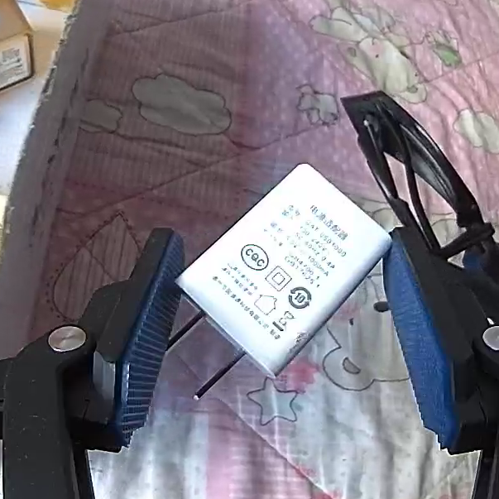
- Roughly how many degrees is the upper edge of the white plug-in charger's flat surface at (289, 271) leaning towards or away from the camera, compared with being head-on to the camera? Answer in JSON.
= {"direction": "away", "degrees": 15}
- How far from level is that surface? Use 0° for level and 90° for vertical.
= 15°
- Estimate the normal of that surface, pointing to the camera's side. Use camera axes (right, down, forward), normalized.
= [0.03, -0.29, -0.96]
